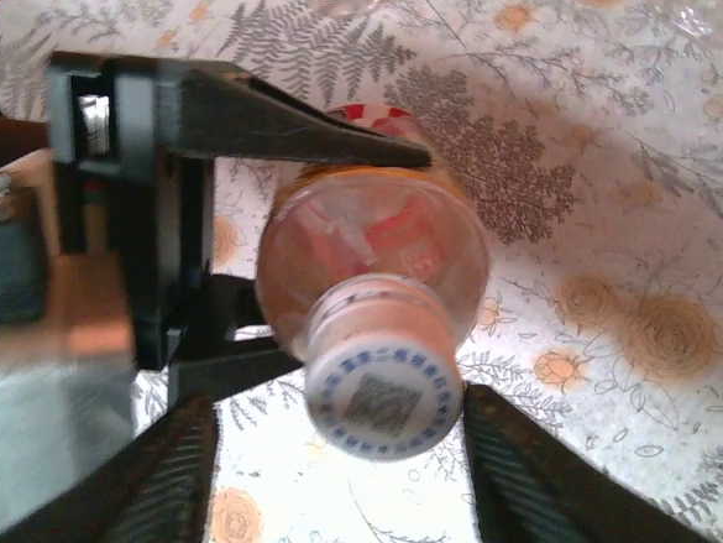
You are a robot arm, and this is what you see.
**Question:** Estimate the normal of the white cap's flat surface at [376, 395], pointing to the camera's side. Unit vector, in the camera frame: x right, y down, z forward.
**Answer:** (0.08, 0.43, -0.90)

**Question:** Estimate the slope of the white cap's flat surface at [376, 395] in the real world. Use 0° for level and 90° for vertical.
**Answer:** 41 deg

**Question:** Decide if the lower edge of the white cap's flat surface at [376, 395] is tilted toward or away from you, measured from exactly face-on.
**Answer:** away

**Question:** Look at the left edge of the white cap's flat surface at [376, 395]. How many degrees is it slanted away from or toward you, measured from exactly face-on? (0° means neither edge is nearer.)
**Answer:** 7 deg toward

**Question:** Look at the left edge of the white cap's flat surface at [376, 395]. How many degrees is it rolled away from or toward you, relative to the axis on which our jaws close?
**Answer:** 1 deg toward

